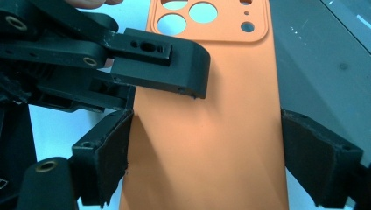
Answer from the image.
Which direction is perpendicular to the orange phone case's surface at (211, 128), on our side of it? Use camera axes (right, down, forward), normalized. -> (-0.03, -0.25, -0.97)
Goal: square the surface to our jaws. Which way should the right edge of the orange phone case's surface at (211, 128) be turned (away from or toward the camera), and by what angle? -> Turn it 2 degrees away from the camera
